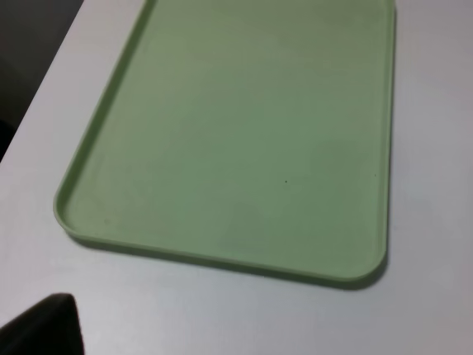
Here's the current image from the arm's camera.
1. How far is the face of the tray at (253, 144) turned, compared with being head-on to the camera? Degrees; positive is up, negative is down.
39
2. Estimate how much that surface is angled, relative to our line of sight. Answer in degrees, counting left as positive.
-2
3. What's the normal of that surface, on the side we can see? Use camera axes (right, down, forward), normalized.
[0.00, -0.58, -0.82]
